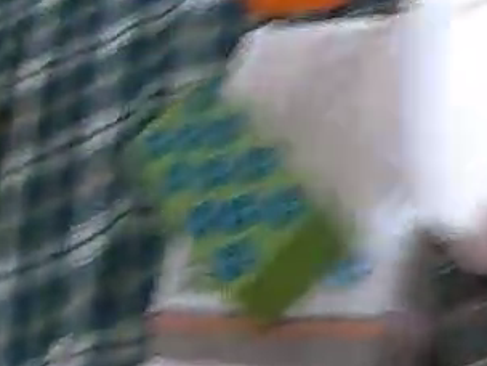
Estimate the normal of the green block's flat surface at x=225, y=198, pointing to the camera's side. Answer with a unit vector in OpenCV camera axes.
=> [-0.49, -0.54, -0.68]
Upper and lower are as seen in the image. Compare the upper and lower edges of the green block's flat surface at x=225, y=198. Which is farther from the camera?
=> Upper
